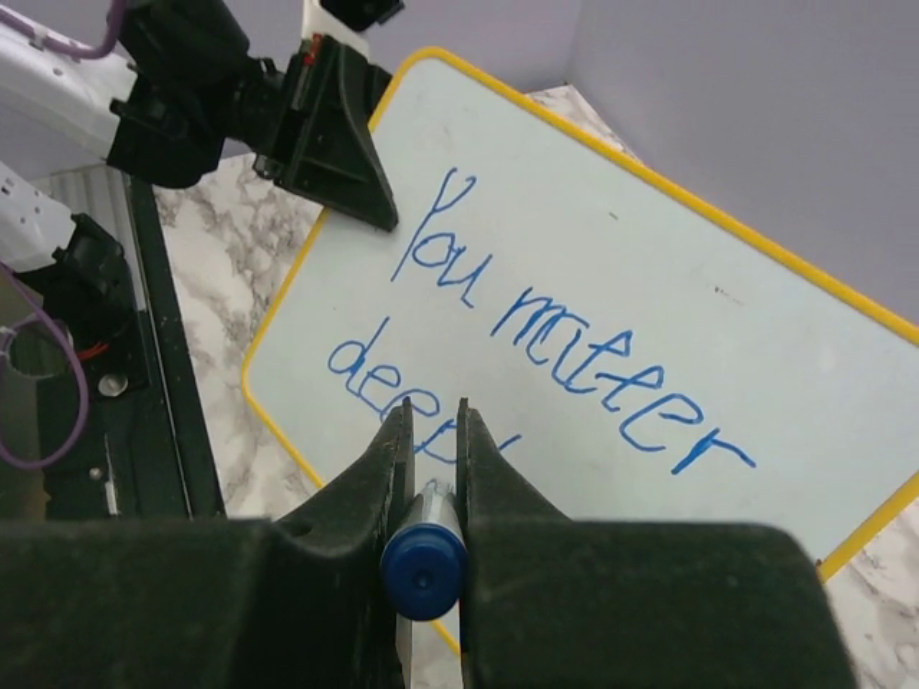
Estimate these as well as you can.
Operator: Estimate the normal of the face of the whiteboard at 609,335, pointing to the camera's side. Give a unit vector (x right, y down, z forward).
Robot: x=-0.48, y=-0.03, z=-0.87
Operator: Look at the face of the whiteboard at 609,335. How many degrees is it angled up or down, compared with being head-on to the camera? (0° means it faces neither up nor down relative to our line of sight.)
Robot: 3 degrees up.
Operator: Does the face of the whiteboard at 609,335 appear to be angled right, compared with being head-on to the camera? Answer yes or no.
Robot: No.
